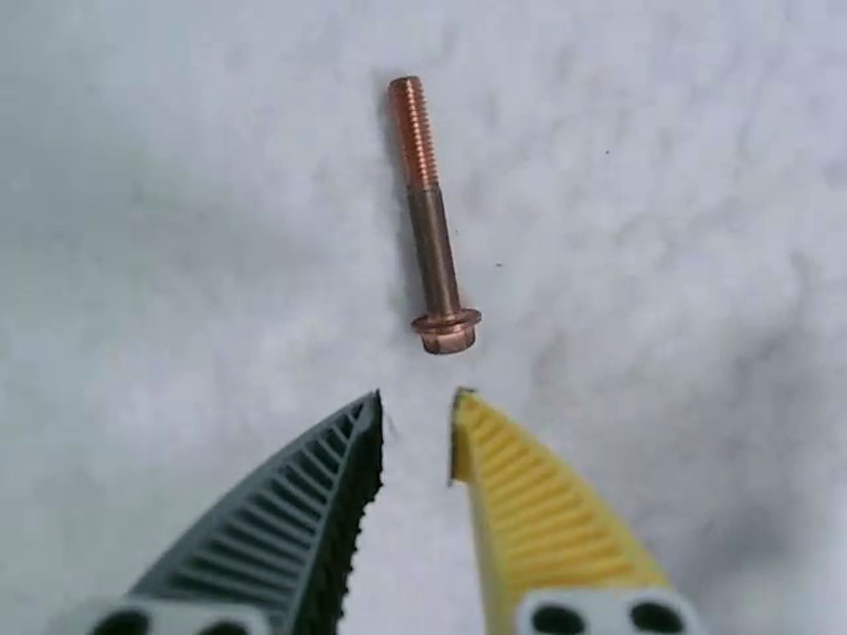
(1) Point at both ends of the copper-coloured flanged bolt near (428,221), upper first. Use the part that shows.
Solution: (400,77) and (453,353)
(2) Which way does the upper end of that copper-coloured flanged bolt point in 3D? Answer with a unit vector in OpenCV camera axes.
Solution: x=-0.19, y=-0.96, z=-0.21
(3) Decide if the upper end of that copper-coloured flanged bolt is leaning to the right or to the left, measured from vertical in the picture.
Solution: To the left.
